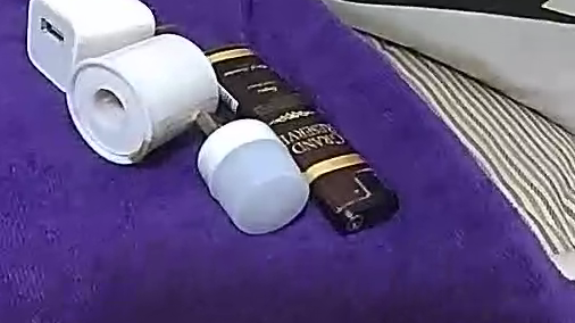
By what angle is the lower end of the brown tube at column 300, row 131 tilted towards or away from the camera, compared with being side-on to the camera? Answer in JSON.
{"direction": "towards", "degrees": 35}
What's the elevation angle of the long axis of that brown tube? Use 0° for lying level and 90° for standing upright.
1°
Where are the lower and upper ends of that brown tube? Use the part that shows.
column 379, row 225 and column 215, row 44
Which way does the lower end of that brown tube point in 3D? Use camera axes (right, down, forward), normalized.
(0.54, 0.64, -0.54)
